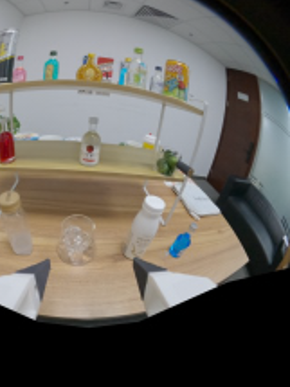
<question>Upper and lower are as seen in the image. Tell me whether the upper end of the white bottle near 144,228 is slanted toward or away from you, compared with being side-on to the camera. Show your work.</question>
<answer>Ends: upper 157,196; lower 130,258
Axis, lower to upper (right, down, forward): x=0.27, y=-0.87, z=-0.42
Result: toward</answer>
